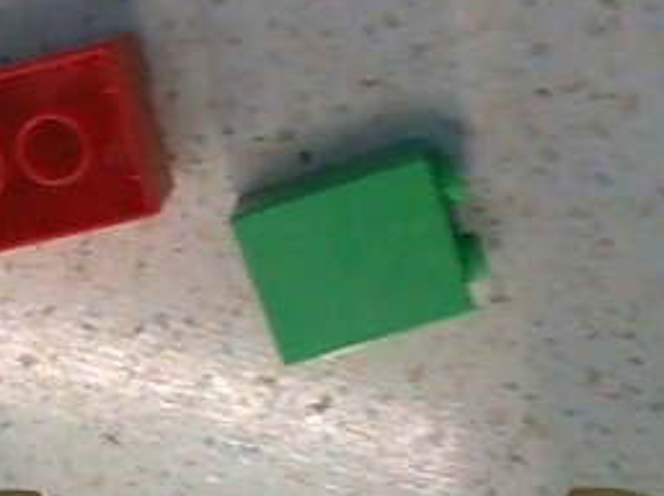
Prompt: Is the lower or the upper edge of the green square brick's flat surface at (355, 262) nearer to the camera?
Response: Upper.

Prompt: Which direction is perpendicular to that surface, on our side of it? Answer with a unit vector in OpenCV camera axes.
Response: [-0.01, 0.32, -0.95]

